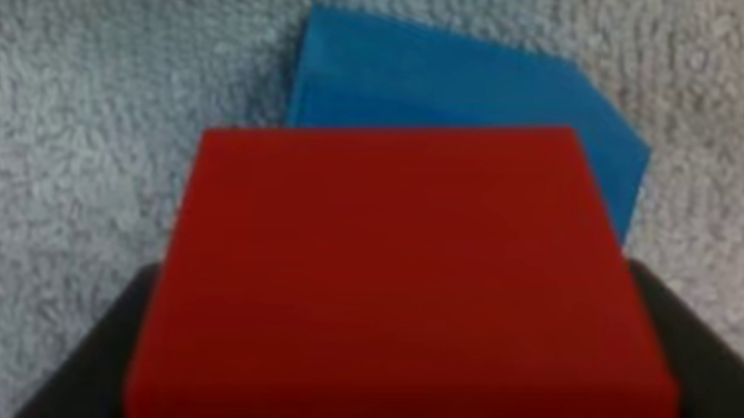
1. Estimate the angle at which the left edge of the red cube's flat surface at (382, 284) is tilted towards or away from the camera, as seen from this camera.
towards by 1°
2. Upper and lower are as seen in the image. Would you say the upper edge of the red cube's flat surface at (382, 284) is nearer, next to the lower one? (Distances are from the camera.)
no
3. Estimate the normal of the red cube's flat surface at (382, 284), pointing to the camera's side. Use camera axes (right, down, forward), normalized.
[0.00, -0.83, -0.55]
